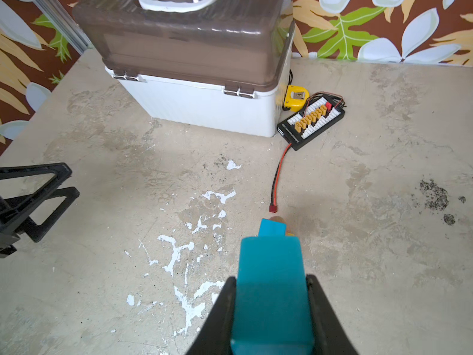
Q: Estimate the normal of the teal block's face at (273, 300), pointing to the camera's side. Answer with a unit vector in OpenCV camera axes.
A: x=-0.11, y=-0.80, z=-0.59
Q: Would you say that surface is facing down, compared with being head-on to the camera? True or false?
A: false
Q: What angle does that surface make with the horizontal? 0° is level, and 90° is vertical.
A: 28 degrees
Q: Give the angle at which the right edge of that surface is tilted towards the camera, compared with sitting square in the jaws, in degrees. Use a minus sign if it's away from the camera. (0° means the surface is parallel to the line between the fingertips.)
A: 1
